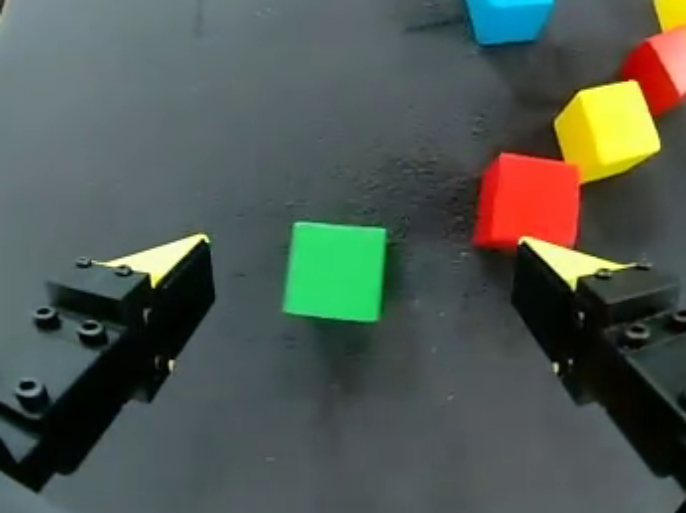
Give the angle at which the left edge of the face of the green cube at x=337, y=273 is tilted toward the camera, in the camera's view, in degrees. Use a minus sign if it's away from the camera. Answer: -6
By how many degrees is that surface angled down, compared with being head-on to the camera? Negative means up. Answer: 0
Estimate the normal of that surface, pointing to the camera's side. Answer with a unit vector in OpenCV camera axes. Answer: (-0.10, -0.05, -0.99)
